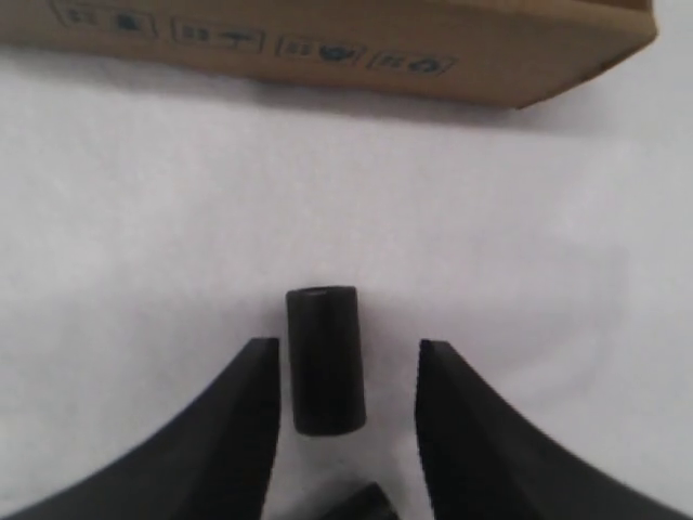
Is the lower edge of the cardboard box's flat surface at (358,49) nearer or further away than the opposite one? Further away.
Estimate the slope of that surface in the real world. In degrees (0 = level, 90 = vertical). 89°.
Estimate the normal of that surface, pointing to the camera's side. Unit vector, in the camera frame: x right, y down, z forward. [-0.06, 1.00, -0.04]
